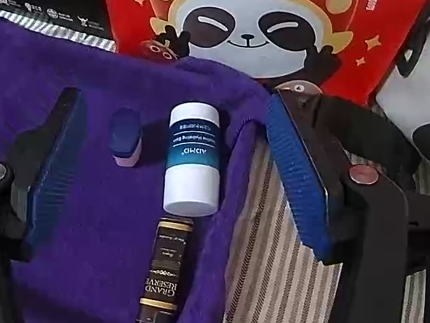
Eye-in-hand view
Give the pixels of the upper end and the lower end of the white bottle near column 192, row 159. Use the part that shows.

column 192, row 102 and column 191, row 216

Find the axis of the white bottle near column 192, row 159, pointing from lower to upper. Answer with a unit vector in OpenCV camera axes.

[-0.03, -0.91, 0.41]

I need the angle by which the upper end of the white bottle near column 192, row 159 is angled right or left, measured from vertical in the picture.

1 degree right

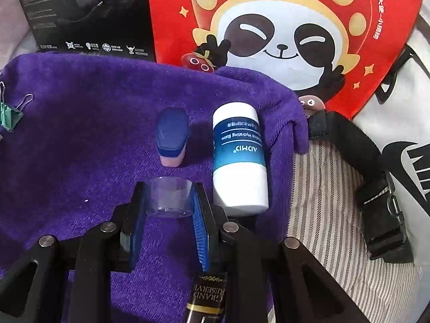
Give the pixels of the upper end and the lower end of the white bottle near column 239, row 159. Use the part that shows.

column 232, row 102 and column 242, row 216

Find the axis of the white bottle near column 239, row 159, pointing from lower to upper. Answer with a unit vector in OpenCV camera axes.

[-0.02, -0.91, 0.42]

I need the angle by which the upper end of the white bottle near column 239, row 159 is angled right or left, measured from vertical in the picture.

5 degrees left

